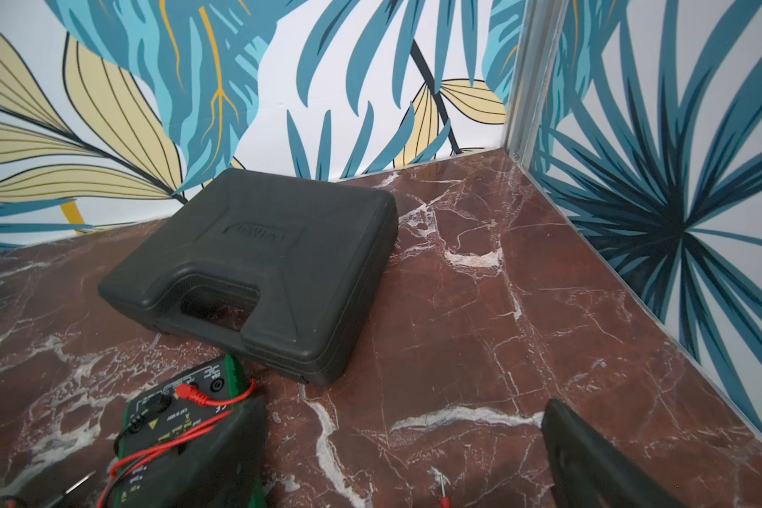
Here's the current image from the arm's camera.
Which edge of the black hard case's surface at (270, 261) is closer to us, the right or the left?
The right edge.
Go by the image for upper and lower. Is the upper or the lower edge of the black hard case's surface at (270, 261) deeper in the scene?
The upper edge.
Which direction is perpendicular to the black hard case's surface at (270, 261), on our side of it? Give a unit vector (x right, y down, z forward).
x=-0.12, y=-0.65, z=-0.75
